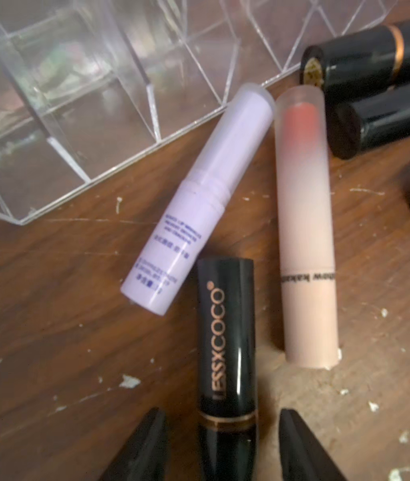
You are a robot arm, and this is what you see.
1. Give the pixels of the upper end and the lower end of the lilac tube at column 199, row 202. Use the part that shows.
column 263, row 88 and column 141, row 305
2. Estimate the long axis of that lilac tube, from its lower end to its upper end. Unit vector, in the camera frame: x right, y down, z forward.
x=0.49, y=-0.84, z=0.21
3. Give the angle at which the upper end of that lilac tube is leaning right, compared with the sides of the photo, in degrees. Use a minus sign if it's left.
29
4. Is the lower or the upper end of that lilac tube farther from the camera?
Upper.
